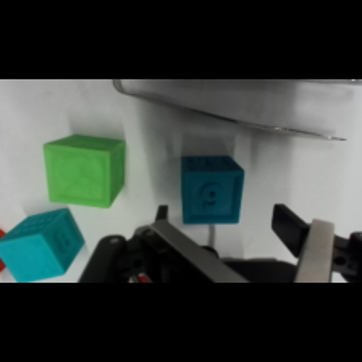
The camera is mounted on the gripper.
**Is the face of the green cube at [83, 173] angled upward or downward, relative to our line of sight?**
down

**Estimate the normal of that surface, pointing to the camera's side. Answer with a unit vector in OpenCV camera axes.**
(0.01, 0.33, -0.94)

